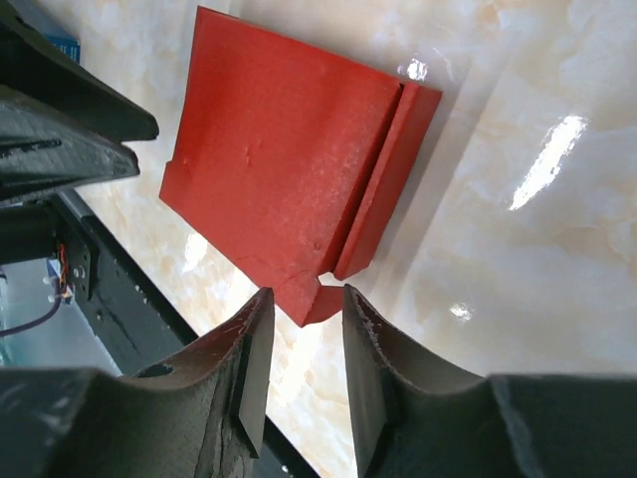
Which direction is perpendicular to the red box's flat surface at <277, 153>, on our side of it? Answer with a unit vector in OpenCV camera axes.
[-0.62, 0.11, -0.78]
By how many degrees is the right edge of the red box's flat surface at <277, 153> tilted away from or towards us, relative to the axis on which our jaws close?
Towards by 39 degrees
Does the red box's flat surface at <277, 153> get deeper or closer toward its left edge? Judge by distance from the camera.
Deeper
